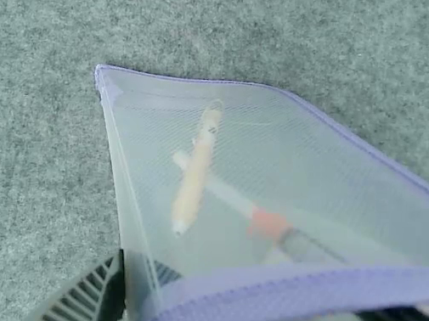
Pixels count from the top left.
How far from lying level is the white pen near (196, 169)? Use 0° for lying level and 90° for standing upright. 4 deg
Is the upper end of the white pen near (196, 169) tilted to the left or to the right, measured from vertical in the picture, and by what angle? To the right by 16 deg
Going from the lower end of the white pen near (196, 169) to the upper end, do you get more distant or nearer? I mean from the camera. More distant
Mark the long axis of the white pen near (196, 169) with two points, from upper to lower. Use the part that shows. (216, 99) and (177, 235)
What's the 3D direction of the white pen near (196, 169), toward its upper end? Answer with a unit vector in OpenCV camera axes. (0.26, -0.94, 0.24)
